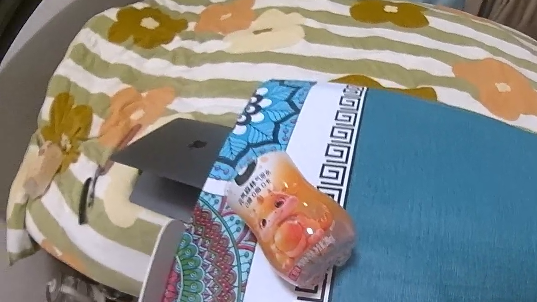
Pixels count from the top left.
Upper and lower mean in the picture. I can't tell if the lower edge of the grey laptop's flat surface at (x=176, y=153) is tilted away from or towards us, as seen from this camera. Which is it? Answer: towards
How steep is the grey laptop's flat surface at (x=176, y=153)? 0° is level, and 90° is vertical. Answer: 25 deg
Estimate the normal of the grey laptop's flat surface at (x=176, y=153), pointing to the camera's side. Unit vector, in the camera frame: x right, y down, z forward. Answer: x=0.06, y=-0.89, z=-0.45
